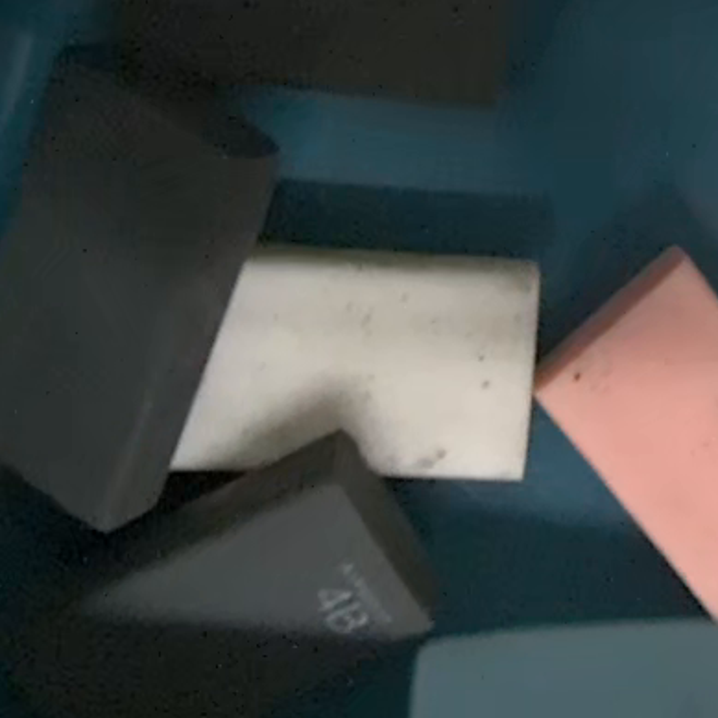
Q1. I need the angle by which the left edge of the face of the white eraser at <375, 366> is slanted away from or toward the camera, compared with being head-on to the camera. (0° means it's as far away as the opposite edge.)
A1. 1° away

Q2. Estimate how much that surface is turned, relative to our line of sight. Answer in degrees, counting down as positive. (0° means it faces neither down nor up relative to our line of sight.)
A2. 17

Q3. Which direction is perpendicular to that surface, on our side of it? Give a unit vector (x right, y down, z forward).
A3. [-0.03, 0.29, -0.96]

